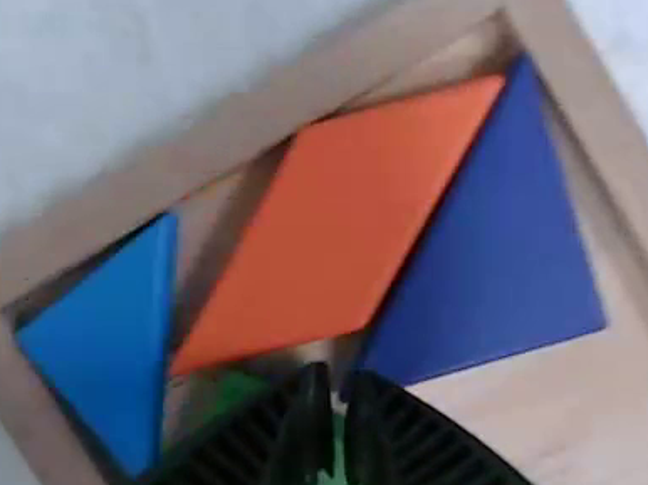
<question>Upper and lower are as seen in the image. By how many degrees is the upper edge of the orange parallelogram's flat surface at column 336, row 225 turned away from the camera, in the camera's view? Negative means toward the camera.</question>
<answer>-4</answer>
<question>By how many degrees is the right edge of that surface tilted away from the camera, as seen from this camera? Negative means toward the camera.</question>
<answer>-2</answer>
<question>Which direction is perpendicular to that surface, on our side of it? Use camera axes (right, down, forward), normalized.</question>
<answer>x=-0.05, y=0.09, z=-0.99</answer>
